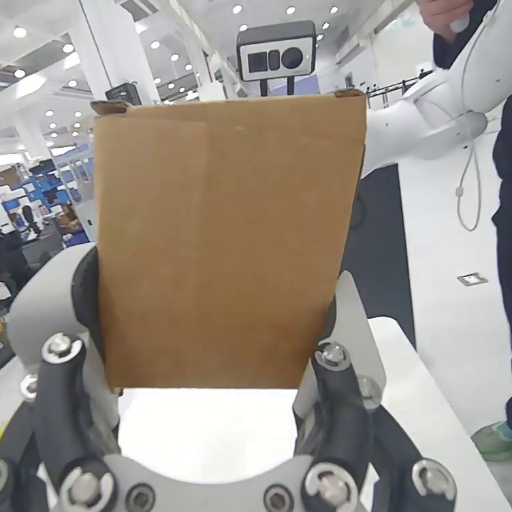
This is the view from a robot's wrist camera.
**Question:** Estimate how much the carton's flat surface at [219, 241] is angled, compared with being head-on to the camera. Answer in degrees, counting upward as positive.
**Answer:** -10

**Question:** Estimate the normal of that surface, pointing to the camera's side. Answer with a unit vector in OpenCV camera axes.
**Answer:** [0.14, 0.21, -0.97]

